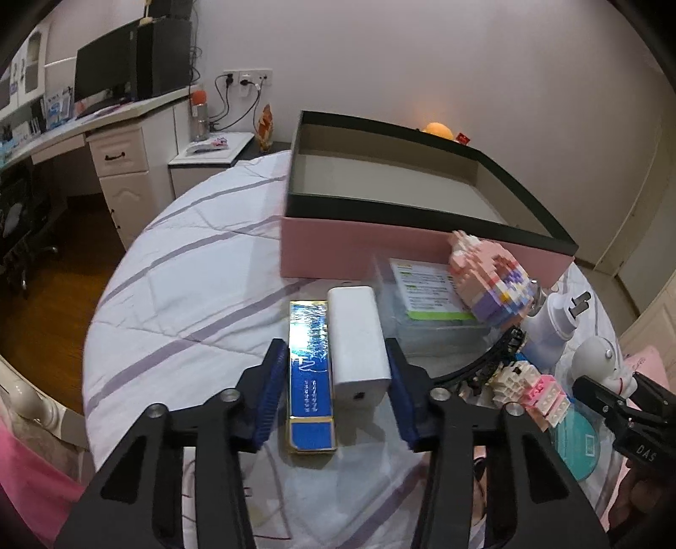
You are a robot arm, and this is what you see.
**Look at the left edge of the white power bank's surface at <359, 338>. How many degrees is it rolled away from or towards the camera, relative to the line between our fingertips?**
Away from the camera by 3 degrees

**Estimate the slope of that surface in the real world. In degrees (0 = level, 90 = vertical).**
11 degrees

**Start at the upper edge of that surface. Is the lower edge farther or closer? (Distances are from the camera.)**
Closer

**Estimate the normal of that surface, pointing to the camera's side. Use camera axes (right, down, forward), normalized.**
[-0.02, -0.72, -0.70]

